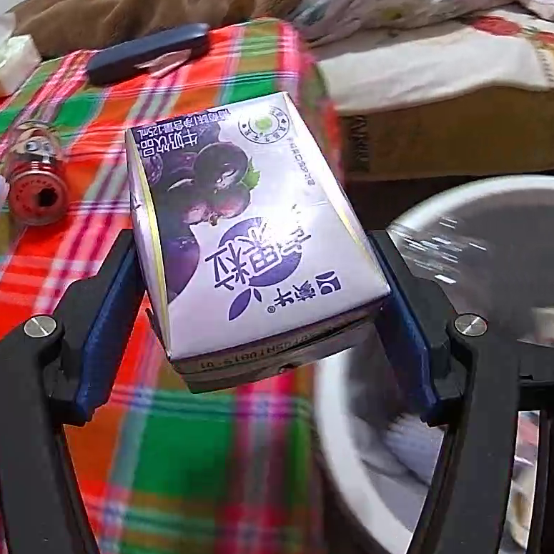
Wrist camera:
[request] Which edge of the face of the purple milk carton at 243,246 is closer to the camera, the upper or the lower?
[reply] lower
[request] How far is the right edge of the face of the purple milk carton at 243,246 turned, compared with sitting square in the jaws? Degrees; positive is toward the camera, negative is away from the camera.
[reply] 5
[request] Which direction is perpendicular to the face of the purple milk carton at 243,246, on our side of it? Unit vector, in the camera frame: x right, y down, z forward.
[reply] x=-0.03, y=-0.37, z=-0.93
